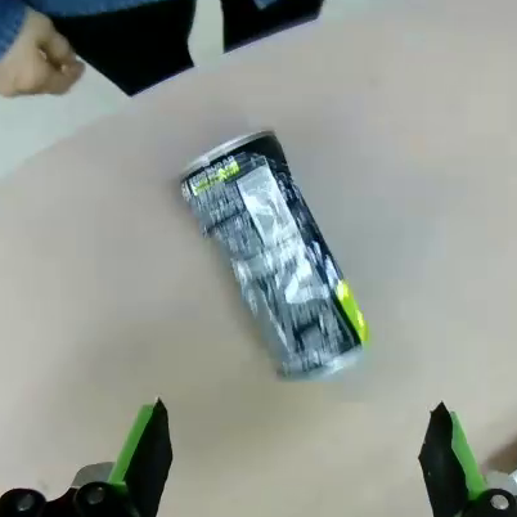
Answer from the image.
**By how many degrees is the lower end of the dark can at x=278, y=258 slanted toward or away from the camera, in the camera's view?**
4 degrees away from the camera.

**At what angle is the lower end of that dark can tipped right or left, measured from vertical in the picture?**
27 degrees right.

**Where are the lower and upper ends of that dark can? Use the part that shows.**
x=334, y=371 and x=221, y=145

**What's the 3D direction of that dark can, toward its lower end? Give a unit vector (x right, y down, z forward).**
x=0.45, y=0.89, z=0.05

